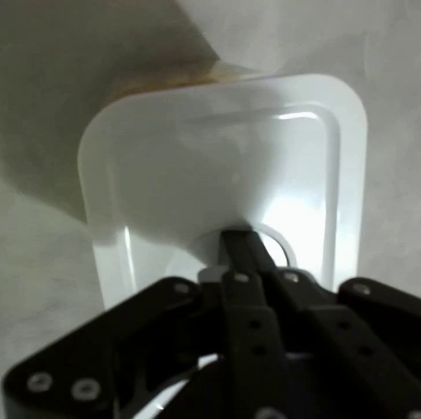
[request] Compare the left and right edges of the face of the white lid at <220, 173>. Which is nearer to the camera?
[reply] the left edge
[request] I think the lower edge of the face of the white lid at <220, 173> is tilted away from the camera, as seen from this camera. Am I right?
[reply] yep
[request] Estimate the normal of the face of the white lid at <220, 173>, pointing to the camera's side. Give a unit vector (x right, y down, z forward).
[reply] x=0.15, y=0.36, z=-0.92
